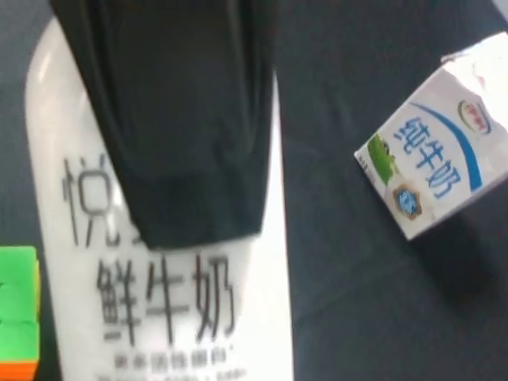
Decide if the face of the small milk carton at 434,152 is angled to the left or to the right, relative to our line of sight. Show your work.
Normal (right, down, forward): [-0.78, 0.38, -0.51]
Result: To the left.
